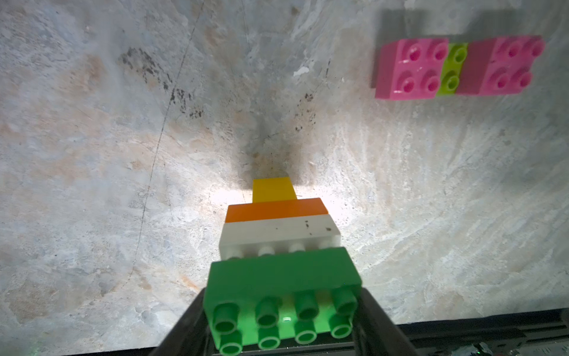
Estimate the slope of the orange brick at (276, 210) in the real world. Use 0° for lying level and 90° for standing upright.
1 deg
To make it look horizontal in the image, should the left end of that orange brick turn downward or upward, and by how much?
turn it upward by 6 deg
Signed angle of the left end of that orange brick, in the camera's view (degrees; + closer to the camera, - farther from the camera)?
5
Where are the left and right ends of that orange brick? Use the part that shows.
(224, 215) and (327, 205)
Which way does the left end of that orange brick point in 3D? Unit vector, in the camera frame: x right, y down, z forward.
[-0.99, 0.08, -0.13]
